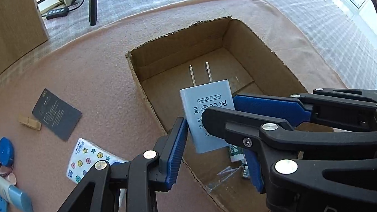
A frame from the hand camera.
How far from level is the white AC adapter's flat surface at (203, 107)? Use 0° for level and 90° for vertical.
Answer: 19°.
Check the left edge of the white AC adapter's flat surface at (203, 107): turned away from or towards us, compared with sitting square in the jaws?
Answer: Towards us.
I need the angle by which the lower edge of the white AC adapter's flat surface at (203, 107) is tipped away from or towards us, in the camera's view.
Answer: Towards us by 4°.
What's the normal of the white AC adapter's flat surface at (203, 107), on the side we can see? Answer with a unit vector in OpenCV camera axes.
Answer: [0.02, -0.08, -1.00]
